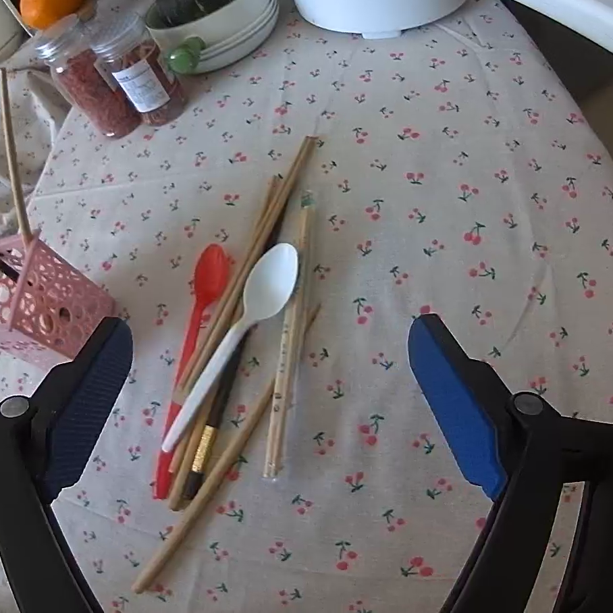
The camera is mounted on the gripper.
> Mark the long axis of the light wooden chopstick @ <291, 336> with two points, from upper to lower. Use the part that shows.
<312, 193> and <267, 477>
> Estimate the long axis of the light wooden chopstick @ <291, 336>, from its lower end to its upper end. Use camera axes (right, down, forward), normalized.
[0.12, -0.91, 0.40]
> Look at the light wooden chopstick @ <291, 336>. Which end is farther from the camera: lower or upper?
the upper end
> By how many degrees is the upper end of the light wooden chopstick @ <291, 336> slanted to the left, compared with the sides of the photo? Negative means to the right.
-9
